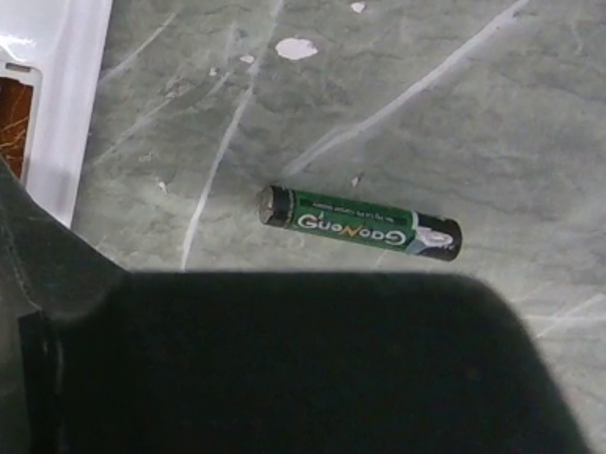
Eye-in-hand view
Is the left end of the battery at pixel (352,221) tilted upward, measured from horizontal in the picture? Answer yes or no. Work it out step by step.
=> Ends: left (257,202); right (461,243)
Result: yes
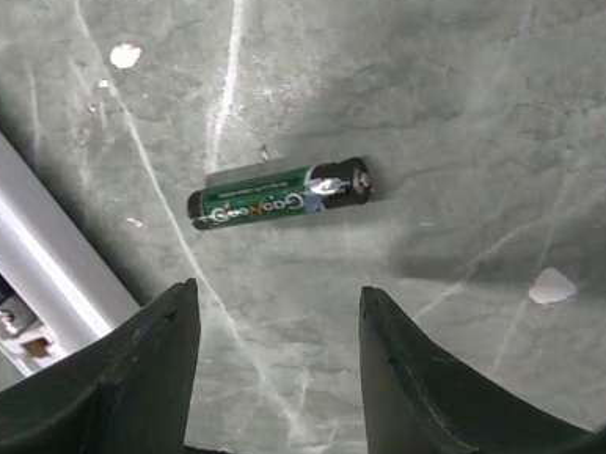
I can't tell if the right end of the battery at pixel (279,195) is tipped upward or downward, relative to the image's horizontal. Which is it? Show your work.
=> Ends: right (370,179); left (187,211)
Result: up
